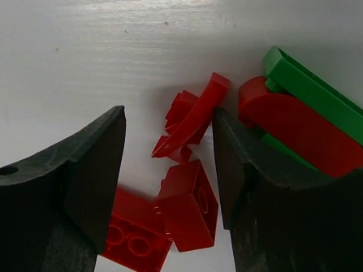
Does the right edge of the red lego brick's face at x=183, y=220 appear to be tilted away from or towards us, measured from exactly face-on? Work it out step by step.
Normal (right, down, forward): x=-0.16, y=0.40, z=-0.90
Result: towards
